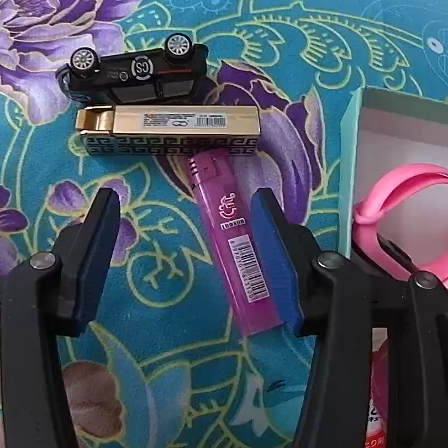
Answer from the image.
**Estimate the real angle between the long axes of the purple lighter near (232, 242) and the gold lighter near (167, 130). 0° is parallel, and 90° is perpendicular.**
75°

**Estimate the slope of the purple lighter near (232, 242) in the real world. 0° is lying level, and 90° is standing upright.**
2°

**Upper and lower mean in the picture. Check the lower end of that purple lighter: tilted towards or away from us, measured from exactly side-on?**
towards

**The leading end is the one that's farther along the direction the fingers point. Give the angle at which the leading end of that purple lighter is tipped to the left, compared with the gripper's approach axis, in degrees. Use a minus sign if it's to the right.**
18

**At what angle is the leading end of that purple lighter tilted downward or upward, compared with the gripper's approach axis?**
38° up

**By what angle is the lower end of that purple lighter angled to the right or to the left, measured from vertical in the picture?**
18° right

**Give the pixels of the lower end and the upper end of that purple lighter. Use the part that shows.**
(261, 331) and (202, 152)

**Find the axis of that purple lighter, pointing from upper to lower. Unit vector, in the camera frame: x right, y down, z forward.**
[0.30, 0.92, -0.27]

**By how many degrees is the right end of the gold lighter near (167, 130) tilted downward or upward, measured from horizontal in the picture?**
0°

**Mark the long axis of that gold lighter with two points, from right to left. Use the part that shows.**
(259, 129) and (75, 130)

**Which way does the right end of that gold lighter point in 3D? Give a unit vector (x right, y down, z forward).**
[0.99, -0.02, 0.10]

